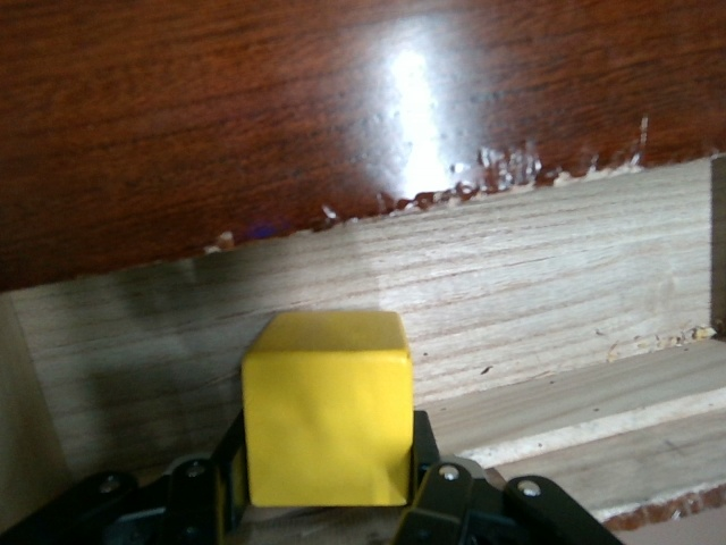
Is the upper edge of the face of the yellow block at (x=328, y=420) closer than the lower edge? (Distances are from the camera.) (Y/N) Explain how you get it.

Normal (right, down, forward): [0.02, 0.09, -1.00]
Result: Y

